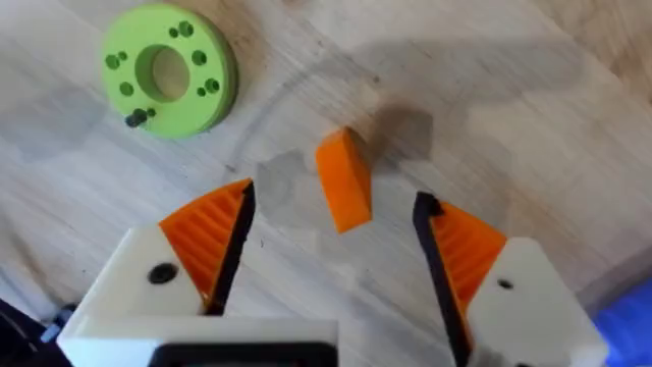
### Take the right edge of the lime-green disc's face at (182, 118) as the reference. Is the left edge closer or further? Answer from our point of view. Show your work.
Normal (right, down, forward): [-0.10, 0.29, -0.95]
Result: further

